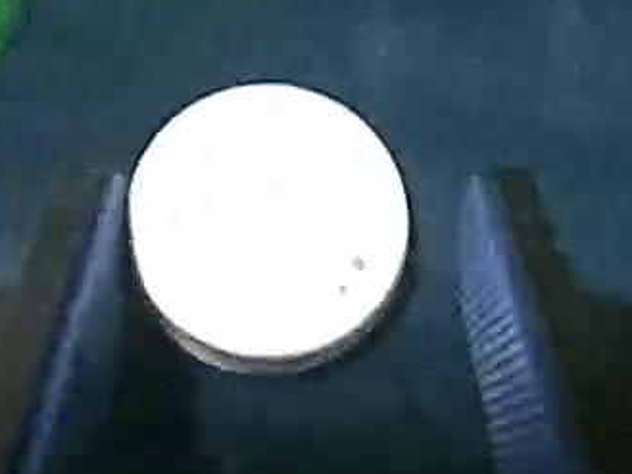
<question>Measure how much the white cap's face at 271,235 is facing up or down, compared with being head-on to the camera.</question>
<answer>13° up.</answer>
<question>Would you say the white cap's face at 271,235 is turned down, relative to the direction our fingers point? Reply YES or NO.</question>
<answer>NO</answer>
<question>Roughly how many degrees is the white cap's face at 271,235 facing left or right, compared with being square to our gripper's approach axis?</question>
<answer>6° left.</answer>
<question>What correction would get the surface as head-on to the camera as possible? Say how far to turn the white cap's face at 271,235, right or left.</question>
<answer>Turn it 5° right.</answer>
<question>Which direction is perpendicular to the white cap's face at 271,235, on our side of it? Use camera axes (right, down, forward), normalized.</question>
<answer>(-0.04, -0.22, -0.97)</answer>
